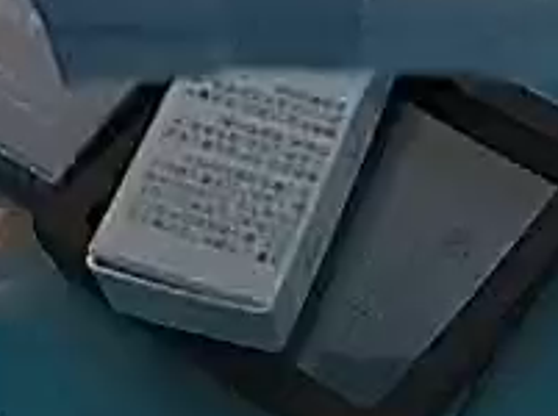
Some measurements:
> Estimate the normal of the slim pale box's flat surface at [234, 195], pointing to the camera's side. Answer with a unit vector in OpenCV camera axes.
[-0.04, -0.31, -0.95]
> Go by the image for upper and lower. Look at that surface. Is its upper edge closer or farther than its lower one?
farther
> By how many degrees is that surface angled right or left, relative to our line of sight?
4° left
